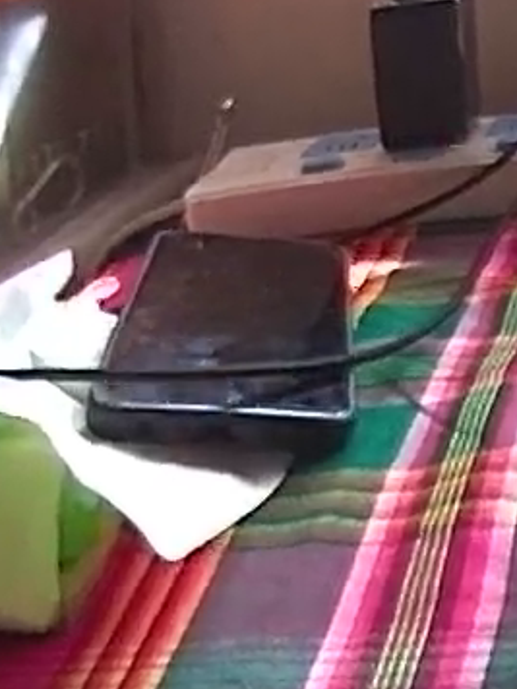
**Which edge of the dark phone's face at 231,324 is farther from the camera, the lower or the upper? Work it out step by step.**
Normal (right, down, forward): (0.11, -0.92, -0.37)
Result: The upper edge.

